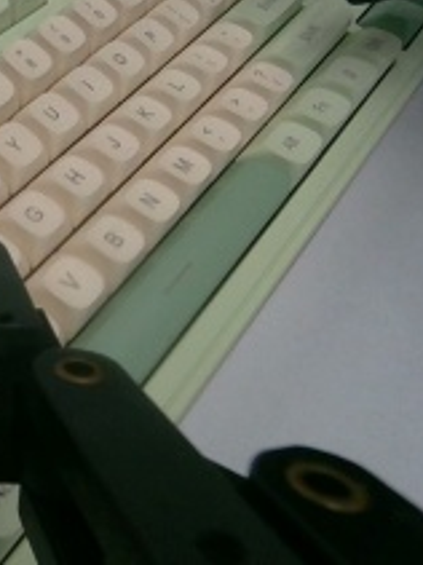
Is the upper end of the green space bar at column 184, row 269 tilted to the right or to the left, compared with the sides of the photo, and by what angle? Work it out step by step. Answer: Ends: upper column 275, row 159; lower column 102, row 369
Result: To the right by 40°
